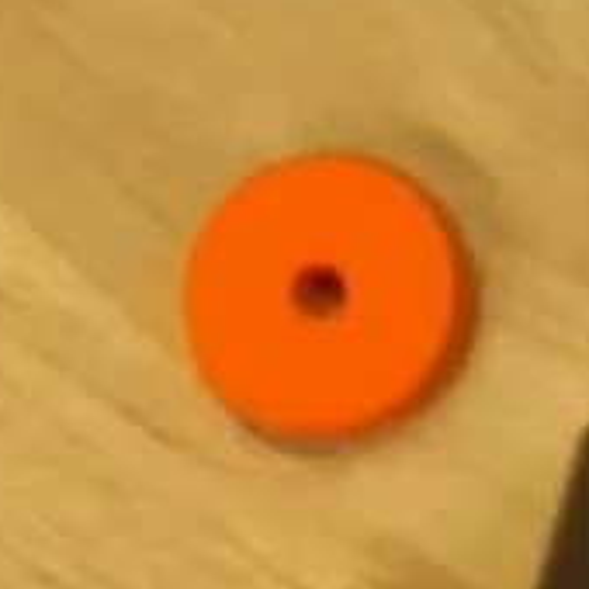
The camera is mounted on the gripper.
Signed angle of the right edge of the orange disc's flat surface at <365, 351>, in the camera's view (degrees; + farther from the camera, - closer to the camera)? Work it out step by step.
Normal (right, down, forward): x=-0.29, y=-0.08, z=-0.95
Result: -15
